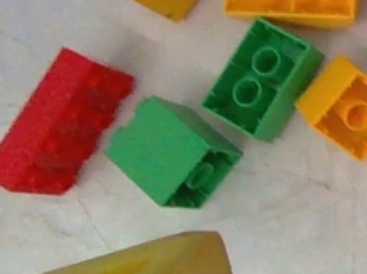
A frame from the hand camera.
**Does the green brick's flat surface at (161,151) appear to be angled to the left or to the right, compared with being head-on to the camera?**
left

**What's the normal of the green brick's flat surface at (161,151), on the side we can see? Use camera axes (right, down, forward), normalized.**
(-0.49, -0.17, -0.86)

